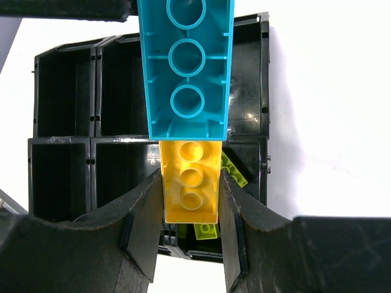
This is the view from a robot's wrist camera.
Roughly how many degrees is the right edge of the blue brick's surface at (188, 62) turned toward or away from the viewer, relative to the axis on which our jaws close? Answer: 0°.
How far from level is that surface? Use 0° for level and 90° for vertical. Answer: 32°.
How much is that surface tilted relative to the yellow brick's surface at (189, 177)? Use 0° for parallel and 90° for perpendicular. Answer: 6°.
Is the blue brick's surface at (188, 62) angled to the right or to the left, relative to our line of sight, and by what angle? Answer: 3° left.
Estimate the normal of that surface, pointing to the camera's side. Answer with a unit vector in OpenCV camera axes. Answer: x=-0.02, y=0.45, z=-0.89
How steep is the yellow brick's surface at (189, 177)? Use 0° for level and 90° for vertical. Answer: 28°.
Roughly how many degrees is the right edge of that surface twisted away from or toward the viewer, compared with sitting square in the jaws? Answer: 3° away.
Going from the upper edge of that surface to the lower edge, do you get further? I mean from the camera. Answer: Yes.
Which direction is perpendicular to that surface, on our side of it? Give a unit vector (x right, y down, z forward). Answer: x=0.01, y=0.36, z=-0.93
